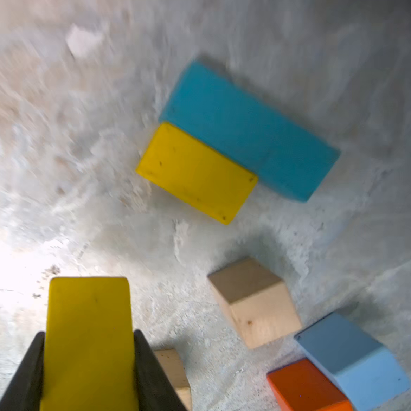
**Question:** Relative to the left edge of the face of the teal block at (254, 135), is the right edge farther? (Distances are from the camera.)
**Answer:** Yes

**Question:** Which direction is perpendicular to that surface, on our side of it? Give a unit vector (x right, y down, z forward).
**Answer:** x=0.42, y=0.19, z=-0.89

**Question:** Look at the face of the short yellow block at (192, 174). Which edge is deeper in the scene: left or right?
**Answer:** Right

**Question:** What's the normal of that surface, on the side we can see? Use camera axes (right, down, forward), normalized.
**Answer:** x=0.42, y=0.18, z=-0.89

